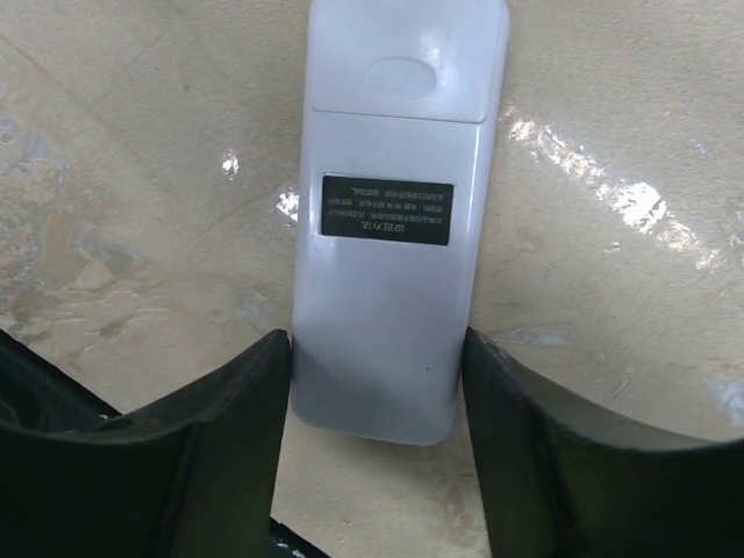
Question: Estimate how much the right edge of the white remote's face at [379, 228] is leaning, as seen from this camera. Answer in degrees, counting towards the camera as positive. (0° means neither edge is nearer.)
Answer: 8

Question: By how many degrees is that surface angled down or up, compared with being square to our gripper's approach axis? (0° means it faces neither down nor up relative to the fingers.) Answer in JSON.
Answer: {"direction": "up", "degrees": 37}

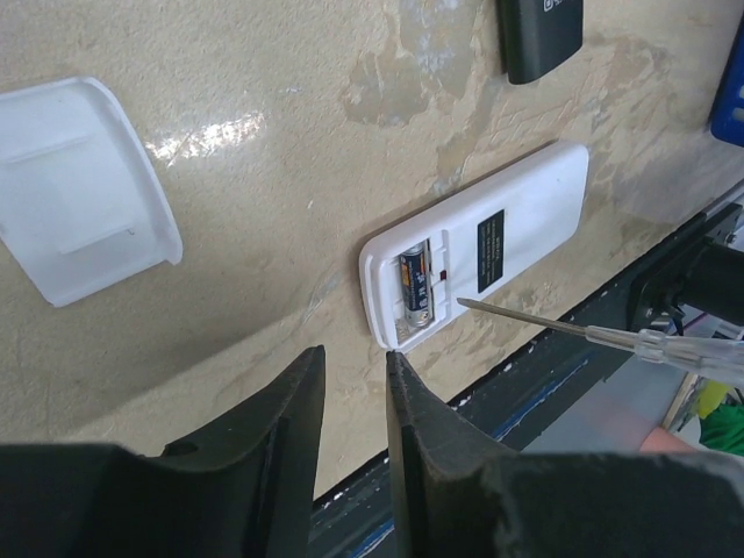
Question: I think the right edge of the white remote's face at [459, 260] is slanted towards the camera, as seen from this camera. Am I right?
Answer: No

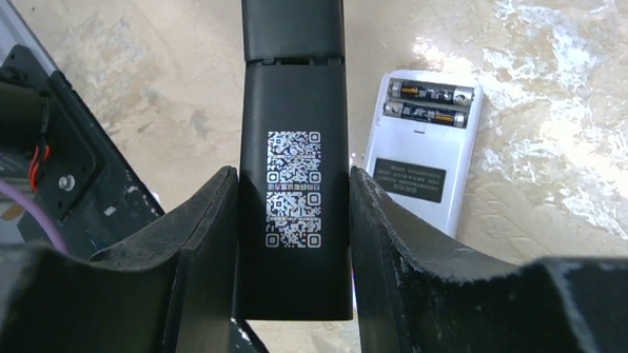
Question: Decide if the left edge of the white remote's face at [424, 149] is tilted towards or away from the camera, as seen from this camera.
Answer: Away

